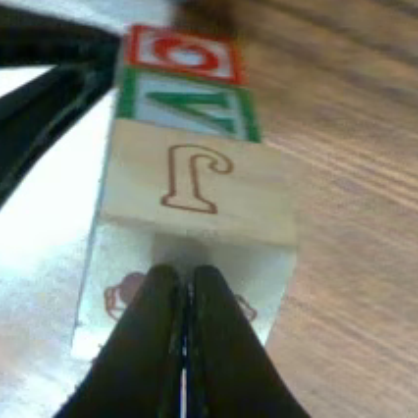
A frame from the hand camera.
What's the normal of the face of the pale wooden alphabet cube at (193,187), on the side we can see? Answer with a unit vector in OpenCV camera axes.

[0.24, -0.80, -0.55]

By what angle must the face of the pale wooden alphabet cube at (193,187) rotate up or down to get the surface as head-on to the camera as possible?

turn it 57° down

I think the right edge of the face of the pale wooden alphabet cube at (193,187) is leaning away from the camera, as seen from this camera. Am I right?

yes

